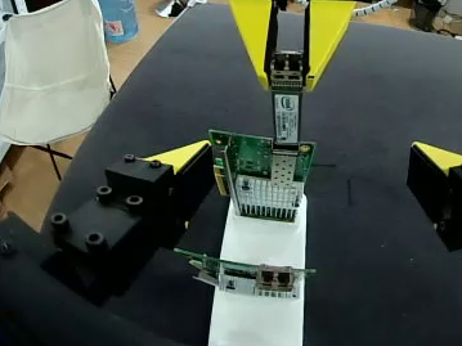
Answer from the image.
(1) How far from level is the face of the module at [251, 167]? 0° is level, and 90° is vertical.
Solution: 86°.
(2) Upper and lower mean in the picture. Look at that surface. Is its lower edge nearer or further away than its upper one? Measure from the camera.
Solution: Further away.
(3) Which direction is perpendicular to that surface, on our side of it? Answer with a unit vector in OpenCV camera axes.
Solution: (-0.24, 0.83, -0.51)
